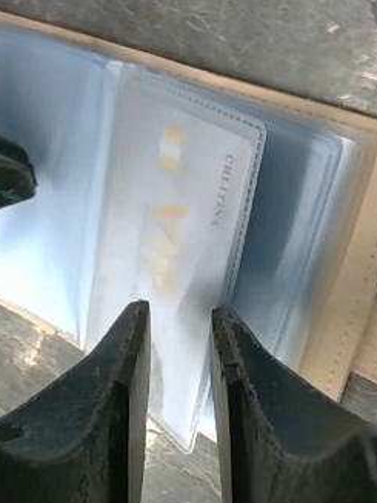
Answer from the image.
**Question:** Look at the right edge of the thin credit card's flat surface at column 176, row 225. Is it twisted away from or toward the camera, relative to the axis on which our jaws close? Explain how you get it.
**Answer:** Normal (right, down, forward): (-0.68, 0.16, -0.72)
Line between the fingertips: (1.00, -0.01, 0.01)
Result: Toward

